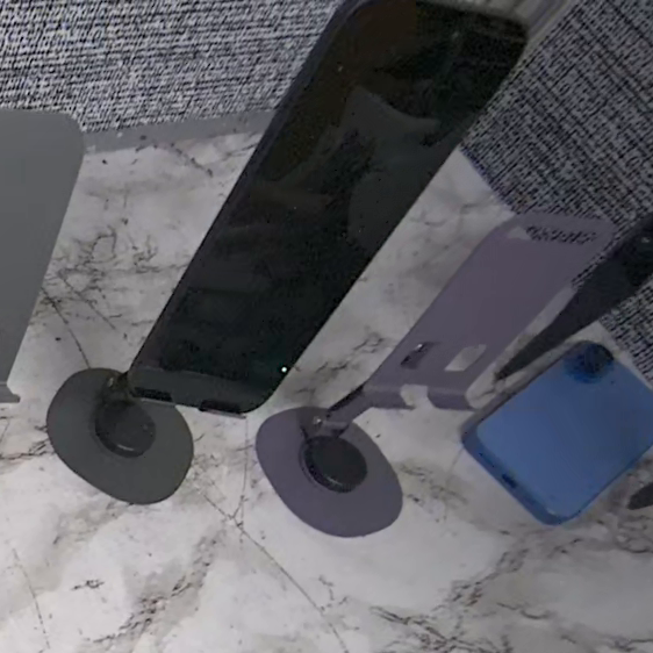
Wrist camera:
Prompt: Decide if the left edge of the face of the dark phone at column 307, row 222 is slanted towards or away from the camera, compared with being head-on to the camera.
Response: towards

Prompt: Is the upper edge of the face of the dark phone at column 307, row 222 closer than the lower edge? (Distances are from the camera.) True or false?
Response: true

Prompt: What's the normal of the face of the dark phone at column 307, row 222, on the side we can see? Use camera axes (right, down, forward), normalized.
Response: (0.42, 0.52, -0.74)

